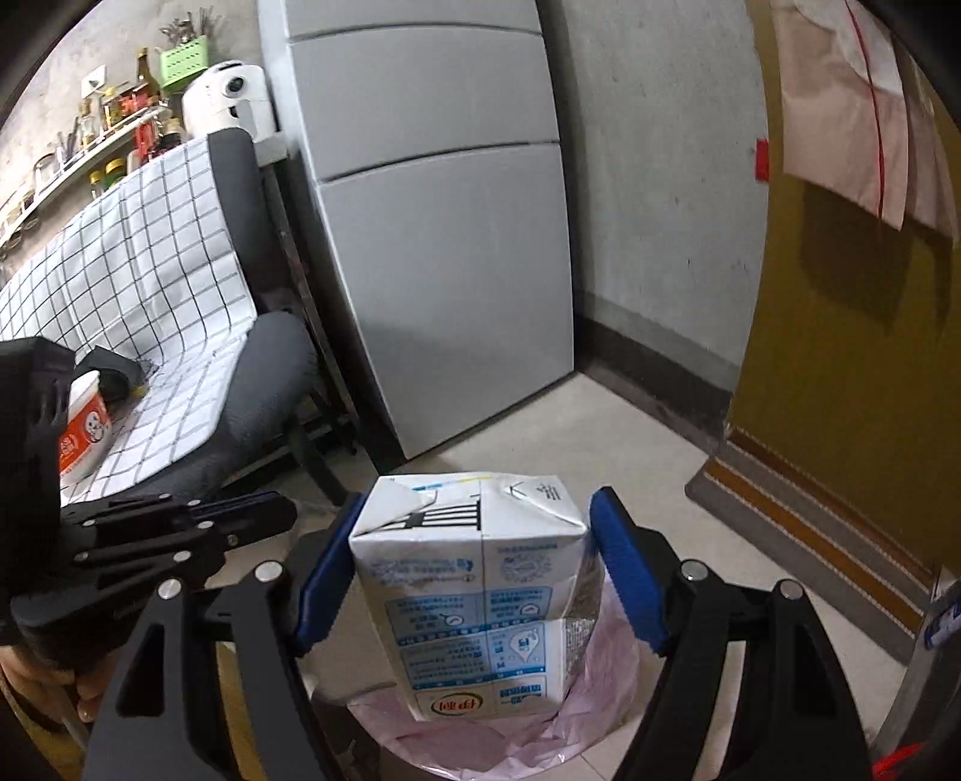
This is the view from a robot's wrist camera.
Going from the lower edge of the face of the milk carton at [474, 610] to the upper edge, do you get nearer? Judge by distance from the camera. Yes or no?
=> yes
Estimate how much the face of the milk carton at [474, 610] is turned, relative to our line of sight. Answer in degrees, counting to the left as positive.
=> -6
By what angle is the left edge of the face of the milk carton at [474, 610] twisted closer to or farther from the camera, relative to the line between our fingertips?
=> closer to the camera by 5 degrees
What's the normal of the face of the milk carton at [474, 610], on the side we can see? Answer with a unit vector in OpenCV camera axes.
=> x=0.09, y=0.13, z=-0.99
